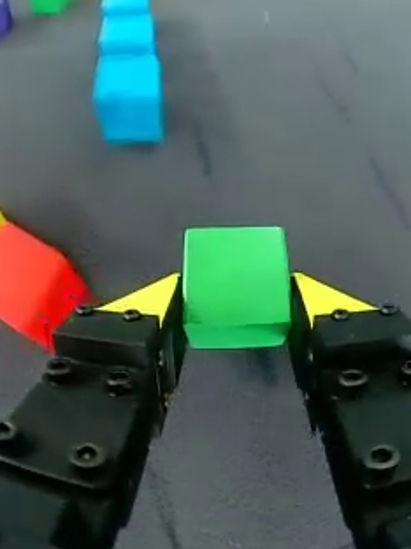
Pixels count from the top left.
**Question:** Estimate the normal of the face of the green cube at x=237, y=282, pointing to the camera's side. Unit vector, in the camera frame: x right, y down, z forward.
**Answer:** [-0.06, -0.42, -0.91]

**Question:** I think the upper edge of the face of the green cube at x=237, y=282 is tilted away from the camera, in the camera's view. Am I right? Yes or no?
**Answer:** Yes.

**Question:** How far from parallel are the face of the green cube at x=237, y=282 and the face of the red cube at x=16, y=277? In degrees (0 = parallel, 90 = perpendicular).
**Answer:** 5 degrees.

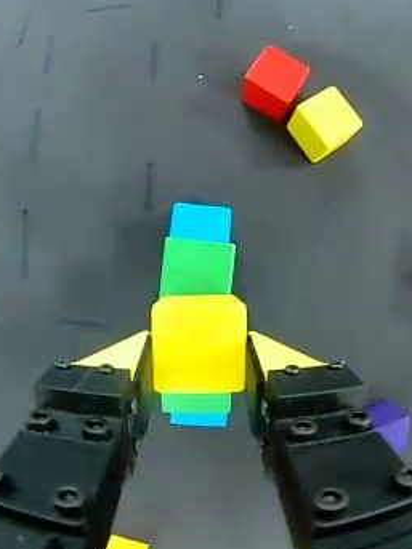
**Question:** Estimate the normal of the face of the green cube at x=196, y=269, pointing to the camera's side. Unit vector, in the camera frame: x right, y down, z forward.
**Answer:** [-0.01, 0.04, -1.00]

